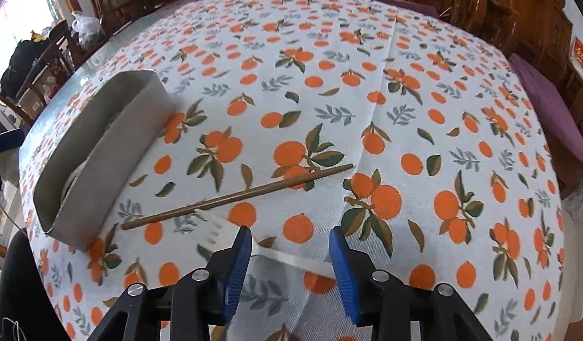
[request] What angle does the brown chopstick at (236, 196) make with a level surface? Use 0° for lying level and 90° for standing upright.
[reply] 1 degree
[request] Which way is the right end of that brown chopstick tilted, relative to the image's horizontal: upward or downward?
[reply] Upward
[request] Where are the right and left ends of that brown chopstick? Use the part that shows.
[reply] (353, 165) and (120, 227)
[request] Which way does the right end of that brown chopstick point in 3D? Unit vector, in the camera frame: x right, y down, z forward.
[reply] [0.96, -0.26, 0.04]
